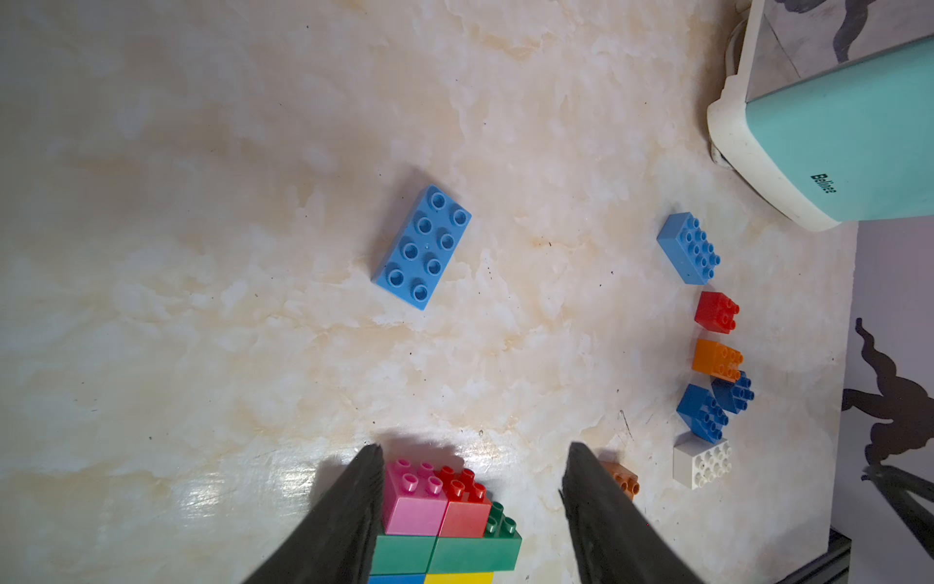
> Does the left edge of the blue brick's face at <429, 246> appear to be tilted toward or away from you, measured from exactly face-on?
toward
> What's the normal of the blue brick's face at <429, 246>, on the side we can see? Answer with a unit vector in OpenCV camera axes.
x=0.44, y=0.06, z=-0.90
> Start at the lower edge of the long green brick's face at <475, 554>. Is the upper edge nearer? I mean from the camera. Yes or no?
yes
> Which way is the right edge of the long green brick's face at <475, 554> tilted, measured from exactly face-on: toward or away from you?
away
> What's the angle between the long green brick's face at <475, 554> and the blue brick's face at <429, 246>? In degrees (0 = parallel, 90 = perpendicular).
1 deg
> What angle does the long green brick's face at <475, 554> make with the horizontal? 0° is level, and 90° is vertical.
1 deg
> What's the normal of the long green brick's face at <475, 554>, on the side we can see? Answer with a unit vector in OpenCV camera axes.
x=0.45, y=0.08, z=-0.89
